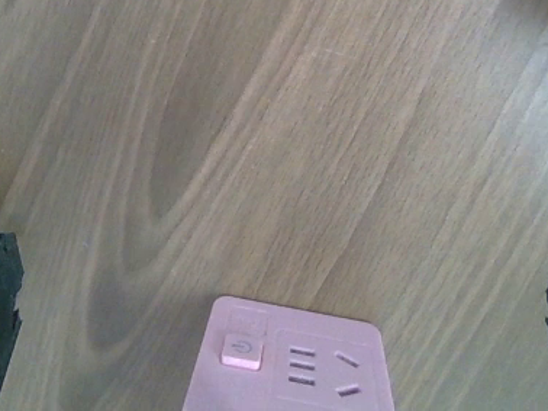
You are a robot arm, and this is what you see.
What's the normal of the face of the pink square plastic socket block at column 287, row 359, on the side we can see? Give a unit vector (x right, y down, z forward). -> (0.18, -0.90, -0.39)
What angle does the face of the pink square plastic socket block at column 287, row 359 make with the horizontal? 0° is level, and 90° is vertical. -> 90 deg
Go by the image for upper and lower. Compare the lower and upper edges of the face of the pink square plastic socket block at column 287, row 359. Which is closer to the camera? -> lower
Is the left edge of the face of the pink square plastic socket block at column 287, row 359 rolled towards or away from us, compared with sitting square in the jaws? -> towards
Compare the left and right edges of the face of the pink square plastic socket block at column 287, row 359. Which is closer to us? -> left
